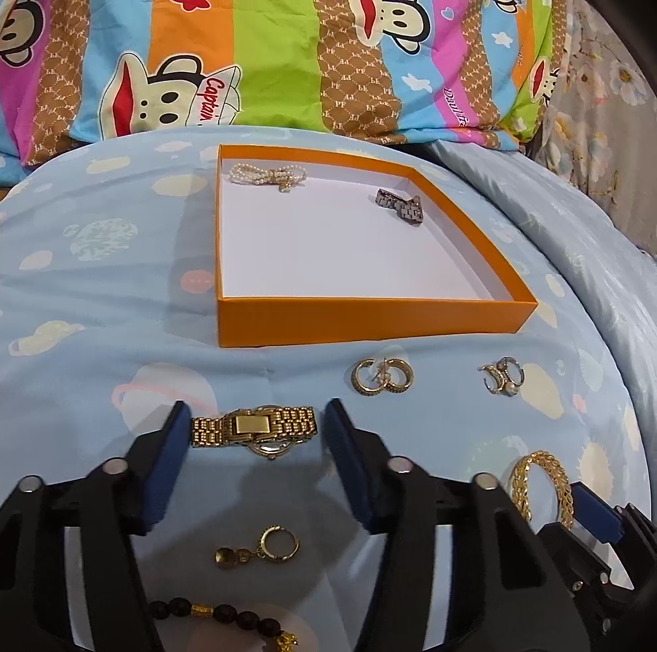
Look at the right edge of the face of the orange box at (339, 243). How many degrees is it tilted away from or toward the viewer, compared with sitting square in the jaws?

away from the viewer by 3 degrees

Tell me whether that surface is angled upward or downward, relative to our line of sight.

upward

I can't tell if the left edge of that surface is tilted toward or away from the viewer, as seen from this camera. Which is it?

toward the viewer

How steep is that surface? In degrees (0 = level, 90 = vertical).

0 degrees

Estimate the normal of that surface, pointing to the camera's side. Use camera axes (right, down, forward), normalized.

(0.25, -0.62, -0.74)

